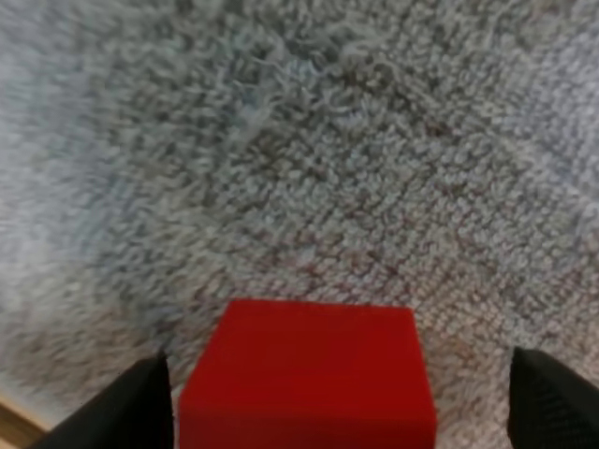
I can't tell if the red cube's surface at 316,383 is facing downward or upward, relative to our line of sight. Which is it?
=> Up
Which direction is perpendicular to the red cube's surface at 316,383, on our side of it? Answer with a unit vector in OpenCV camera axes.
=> [0.02, -0.94, -0.34]
